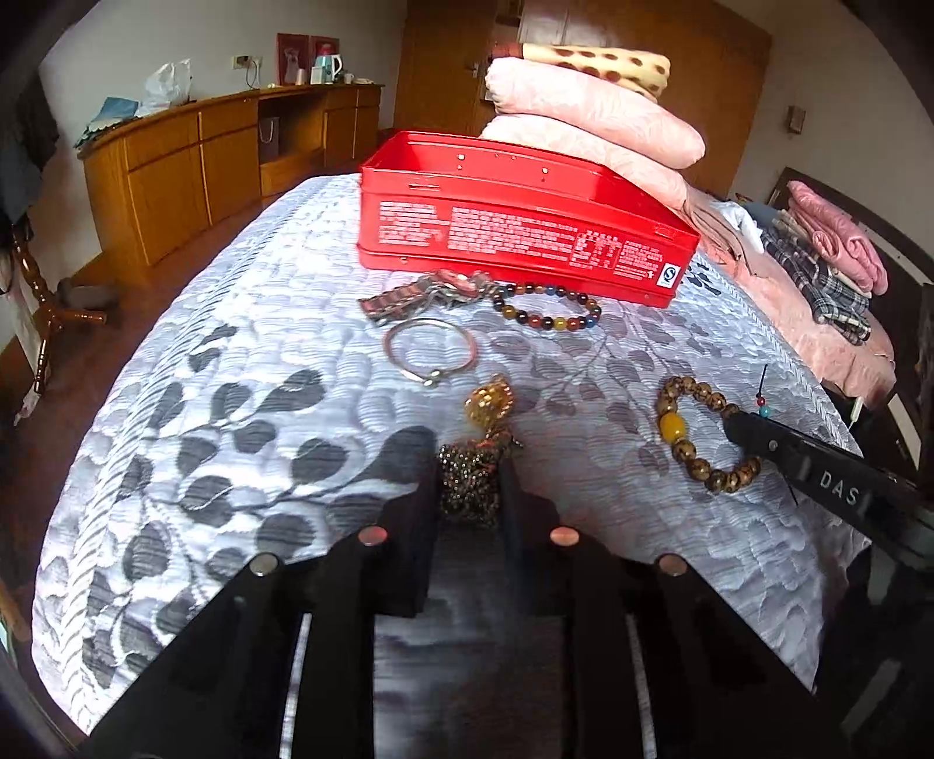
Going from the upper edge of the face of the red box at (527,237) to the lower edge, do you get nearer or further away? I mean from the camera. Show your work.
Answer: Normal (right, down, forward): x=0.05, y=0.71, z=-0.70
Result: further away
